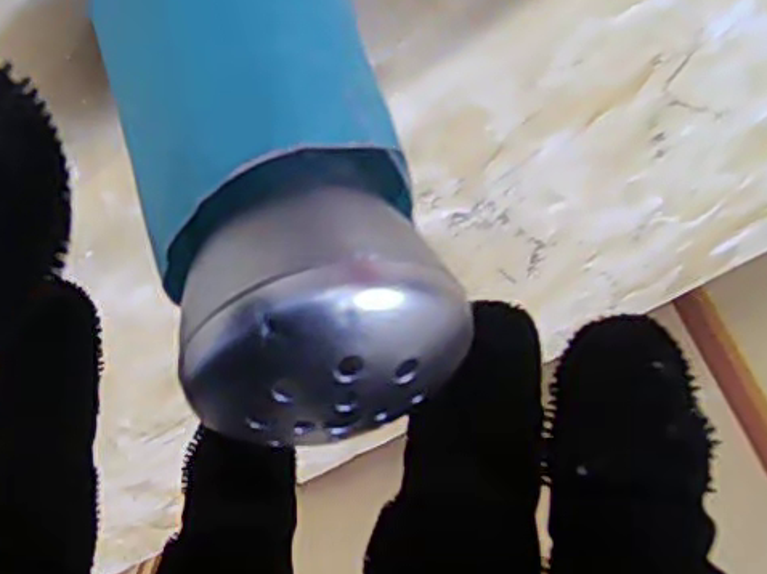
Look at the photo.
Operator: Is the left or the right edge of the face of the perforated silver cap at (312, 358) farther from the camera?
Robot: The right edge.
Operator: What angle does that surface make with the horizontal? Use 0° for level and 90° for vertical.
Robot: 13°.
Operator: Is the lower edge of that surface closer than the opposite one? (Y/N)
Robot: N
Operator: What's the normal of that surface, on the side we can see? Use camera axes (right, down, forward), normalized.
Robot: [0.24, 0.69, -0.69]
